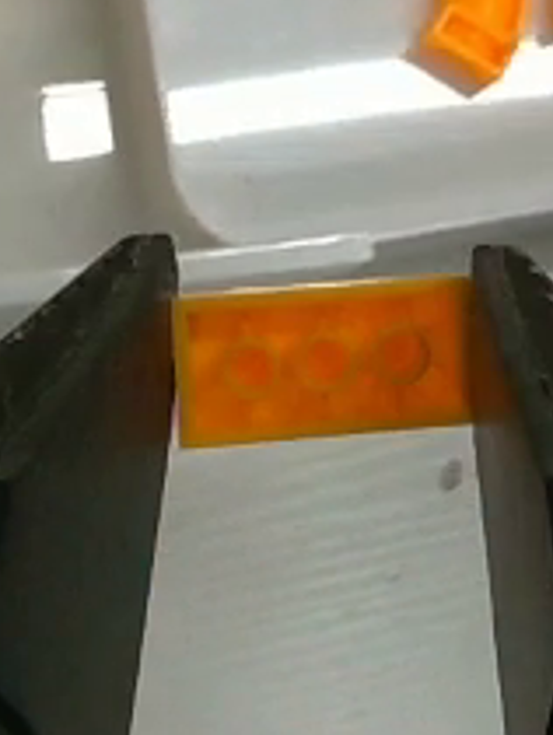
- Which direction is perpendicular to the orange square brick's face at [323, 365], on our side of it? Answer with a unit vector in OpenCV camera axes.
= [0.01, 0.24, -0.97]
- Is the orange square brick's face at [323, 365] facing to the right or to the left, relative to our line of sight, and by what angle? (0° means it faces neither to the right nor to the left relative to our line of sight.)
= 3° to the right.
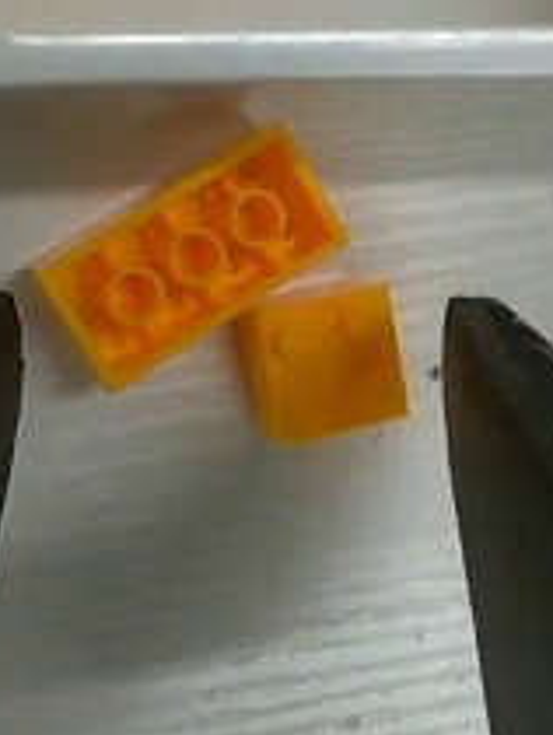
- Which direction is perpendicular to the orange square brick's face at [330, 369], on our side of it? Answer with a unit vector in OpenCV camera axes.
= [0.26, 0.18, -0.95]
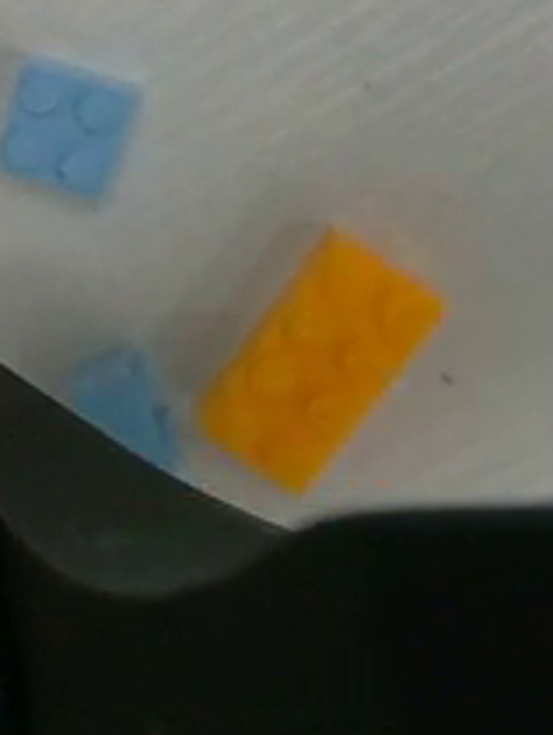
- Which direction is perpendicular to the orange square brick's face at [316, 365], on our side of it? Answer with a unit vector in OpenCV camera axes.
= [-0.03, 0.23, -0.97]
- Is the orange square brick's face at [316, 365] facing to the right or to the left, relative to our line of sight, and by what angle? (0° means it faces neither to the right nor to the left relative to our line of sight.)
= 0°.
